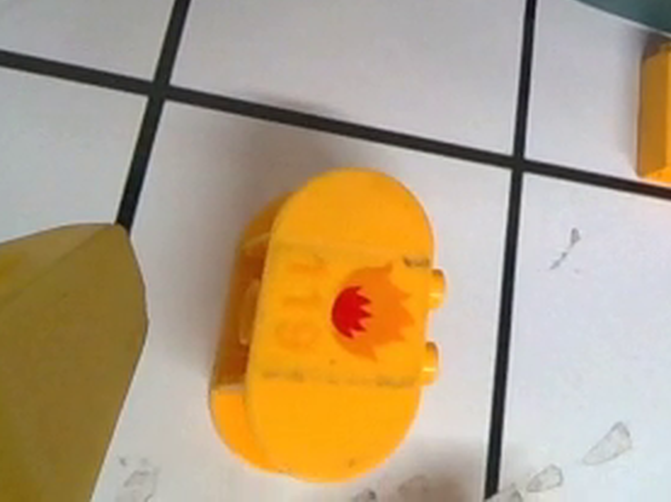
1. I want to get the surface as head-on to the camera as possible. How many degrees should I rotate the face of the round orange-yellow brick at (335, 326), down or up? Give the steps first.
Normal (right, down, forward): [0.29, -0.08, -0.95]
Result: turn it 1 degree down
